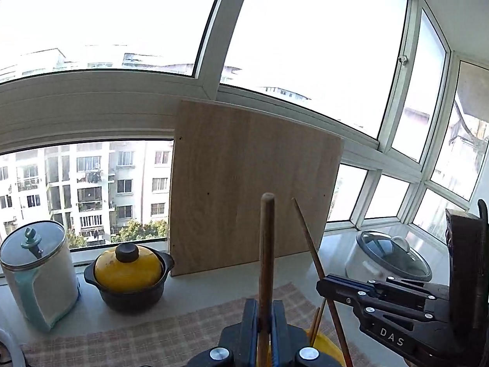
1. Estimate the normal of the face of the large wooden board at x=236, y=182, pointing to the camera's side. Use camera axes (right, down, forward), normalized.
(0.52, 0.21, -0.83)
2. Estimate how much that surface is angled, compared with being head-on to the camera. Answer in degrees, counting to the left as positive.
-30
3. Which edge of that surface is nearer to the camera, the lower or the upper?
upper
